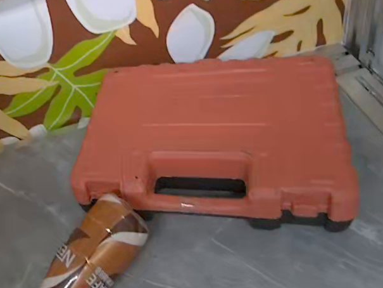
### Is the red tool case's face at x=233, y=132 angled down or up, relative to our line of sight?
up

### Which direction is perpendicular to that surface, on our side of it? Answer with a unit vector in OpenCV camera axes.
(-0.10, -0.67, -0.73)

